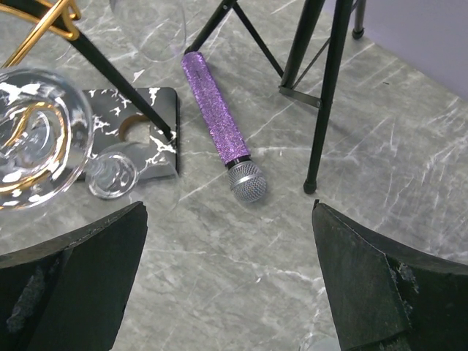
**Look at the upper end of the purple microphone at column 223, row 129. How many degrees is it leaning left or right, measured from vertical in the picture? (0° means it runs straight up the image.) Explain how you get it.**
Ends: upper column 189, row 52; lower column 254, row 201
Result: 23 degrees left

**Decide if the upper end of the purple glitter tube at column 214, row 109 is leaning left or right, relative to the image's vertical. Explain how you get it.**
Ends: upper column 188, row 52; lower column 237, row 161
Result: left

